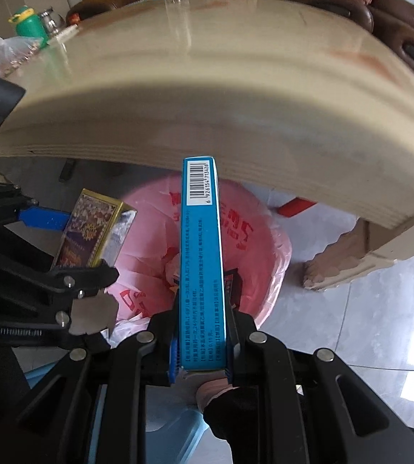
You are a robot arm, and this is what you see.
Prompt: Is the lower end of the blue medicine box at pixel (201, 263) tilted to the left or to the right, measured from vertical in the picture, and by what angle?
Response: 2 degrees right

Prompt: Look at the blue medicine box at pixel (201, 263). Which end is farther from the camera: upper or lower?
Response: upper

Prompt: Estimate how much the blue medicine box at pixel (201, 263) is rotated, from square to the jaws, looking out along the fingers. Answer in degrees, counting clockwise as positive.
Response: -2

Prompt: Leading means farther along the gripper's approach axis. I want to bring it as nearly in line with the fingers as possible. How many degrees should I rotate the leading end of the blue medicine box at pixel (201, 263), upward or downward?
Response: turn it 50 degrees down

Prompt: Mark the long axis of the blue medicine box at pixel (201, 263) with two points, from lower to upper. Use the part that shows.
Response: (204, 370) and (197, 156)

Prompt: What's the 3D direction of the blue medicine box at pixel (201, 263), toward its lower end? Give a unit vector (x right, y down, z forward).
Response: x=0.04, y=0.89, z=-0.46

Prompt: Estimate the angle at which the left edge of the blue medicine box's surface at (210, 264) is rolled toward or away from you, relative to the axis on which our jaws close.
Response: 3 degrees away

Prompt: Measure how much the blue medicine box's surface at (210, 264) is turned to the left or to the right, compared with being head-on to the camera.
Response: 1 degree left

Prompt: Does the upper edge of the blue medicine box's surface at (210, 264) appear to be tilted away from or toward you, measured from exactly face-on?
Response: away

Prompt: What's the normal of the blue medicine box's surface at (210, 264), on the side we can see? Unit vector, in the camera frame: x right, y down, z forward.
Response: x=-0.03, y=-0.46, z=-0.89

